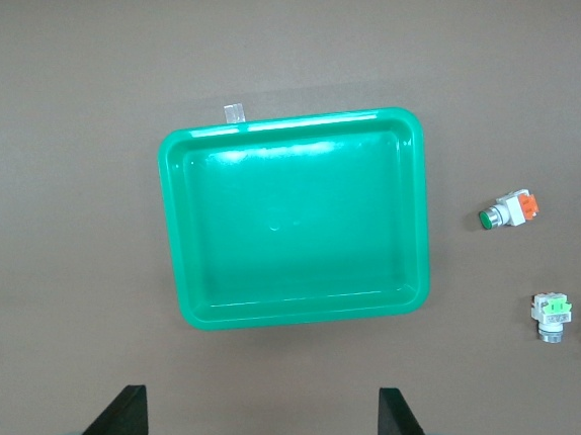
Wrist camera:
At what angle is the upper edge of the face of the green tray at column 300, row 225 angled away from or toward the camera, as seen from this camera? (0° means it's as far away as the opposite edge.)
toward by 8 deg

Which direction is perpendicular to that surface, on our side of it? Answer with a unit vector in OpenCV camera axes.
x=-0.01, y=0.12, z=-0.99

